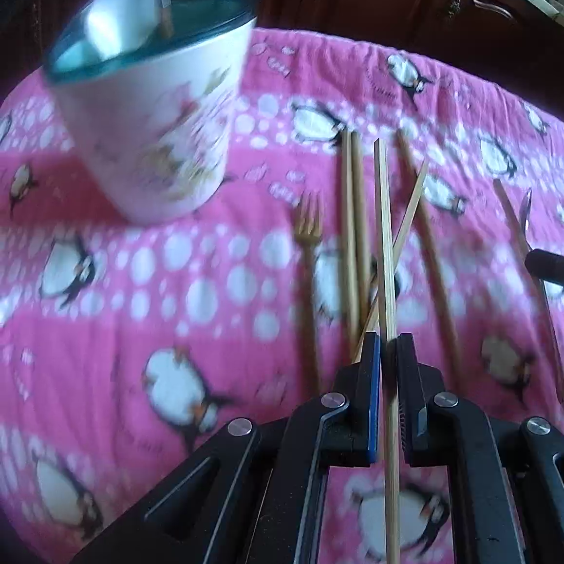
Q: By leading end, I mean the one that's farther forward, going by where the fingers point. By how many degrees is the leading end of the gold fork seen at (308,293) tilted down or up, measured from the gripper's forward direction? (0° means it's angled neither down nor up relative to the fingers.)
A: up by 47°
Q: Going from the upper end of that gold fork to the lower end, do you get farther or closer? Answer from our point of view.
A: closer
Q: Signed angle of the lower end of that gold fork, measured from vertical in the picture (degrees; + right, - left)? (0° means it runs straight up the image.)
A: 1
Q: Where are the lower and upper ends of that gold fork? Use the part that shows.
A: (312,394) and (310,192)
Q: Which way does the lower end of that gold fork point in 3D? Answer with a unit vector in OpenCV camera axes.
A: [-0.04, 0.90, -0.44]
